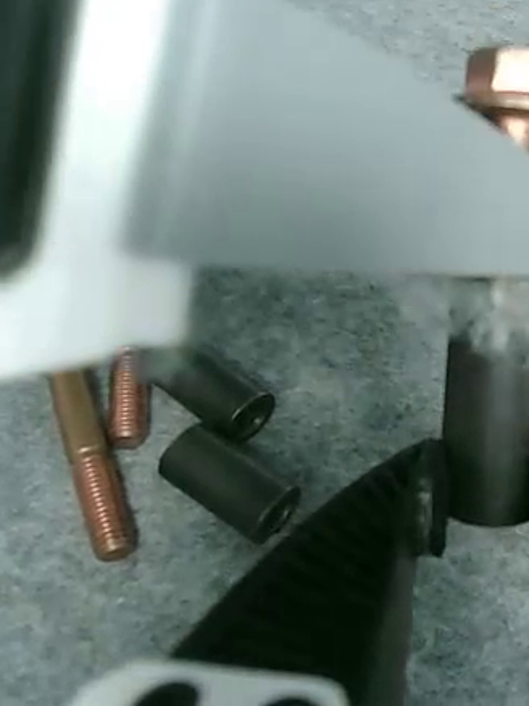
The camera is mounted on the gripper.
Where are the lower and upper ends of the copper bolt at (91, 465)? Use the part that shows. (121, 558) and (62, 371)
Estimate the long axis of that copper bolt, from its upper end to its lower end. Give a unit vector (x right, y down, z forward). x=0.35, y=0.76, z=-0.55
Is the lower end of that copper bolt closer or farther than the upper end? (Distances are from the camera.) Closer
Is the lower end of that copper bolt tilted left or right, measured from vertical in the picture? Right
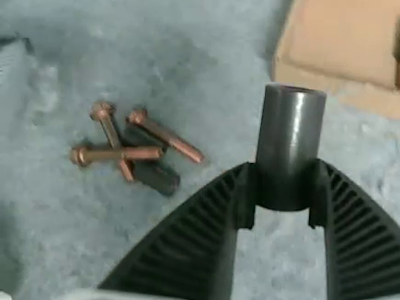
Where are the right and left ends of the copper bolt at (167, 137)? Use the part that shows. (202, 160) and (131, 113)
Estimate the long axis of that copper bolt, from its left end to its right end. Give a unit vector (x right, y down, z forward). x=0.80, y=0.54, z=-0.25
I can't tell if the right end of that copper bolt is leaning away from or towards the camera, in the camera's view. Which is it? Towards
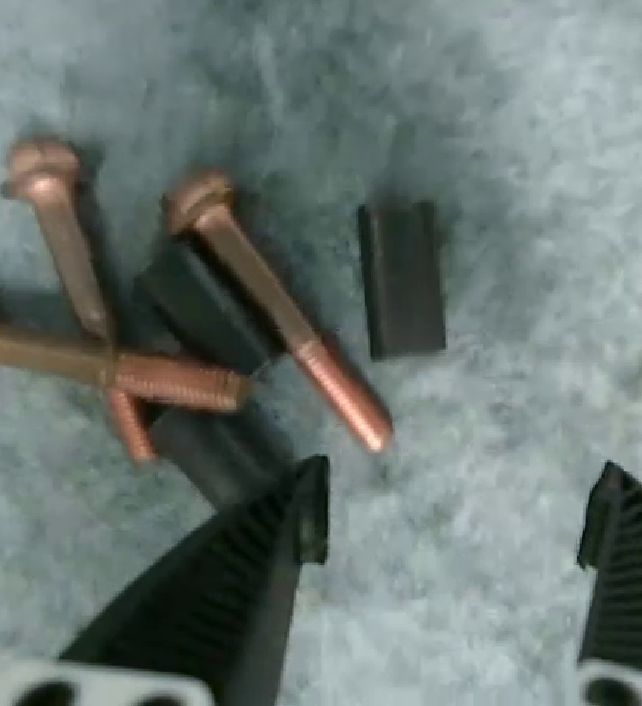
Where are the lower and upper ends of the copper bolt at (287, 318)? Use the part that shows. (385, 446) and (182, 181)
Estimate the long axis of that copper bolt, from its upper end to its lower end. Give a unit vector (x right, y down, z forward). x=0.60, y=0.80, z=0.05
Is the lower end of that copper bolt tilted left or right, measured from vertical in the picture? Right
